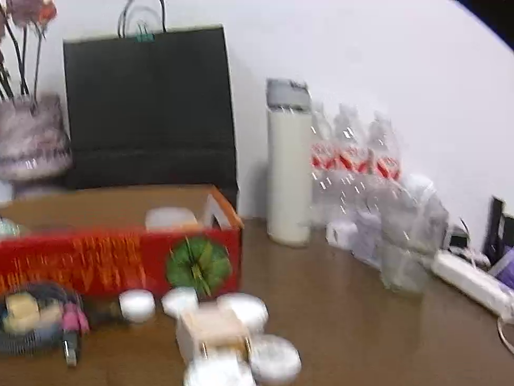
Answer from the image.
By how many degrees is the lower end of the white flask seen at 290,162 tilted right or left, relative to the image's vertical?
1° right
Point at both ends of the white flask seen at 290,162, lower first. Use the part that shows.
287,246 and 286,79
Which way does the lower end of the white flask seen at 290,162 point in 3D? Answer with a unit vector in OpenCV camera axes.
x=-0.04, y=0.99, z=0.13
